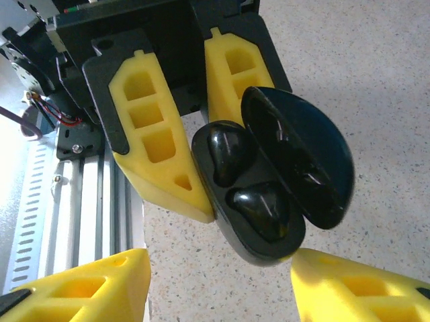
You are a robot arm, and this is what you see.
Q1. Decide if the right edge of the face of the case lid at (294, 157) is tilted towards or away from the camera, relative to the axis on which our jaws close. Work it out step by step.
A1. Normal (right, down, forward): (-0.88, 0.34, -0.33)
Line between the fingertips: (1.00, -0.01, -0.01)
Result: Towards.

